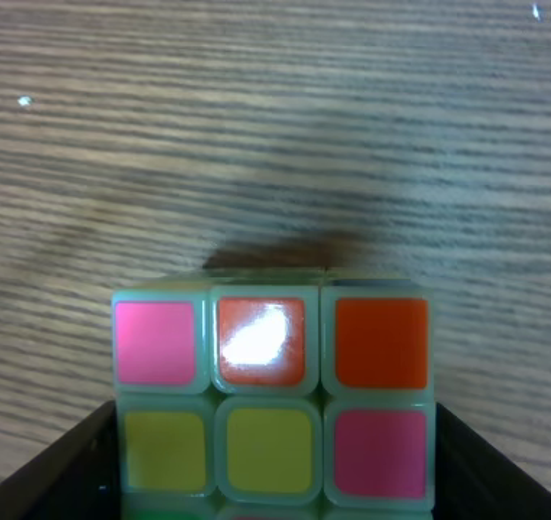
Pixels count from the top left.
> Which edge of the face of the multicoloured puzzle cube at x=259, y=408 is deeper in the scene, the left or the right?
left
